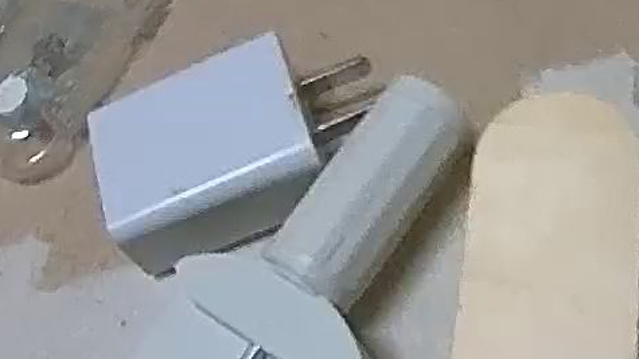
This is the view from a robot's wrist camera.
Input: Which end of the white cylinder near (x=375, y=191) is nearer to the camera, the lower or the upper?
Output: Lower.
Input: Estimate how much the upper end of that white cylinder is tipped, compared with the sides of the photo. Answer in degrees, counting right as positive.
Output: 34
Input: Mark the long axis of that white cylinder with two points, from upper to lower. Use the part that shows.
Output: (x=443, y=89) and (x=308, y=292)
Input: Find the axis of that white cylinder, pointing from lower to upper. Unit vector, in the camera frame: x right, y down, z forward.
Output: [0.55, -0.81, 0.19]
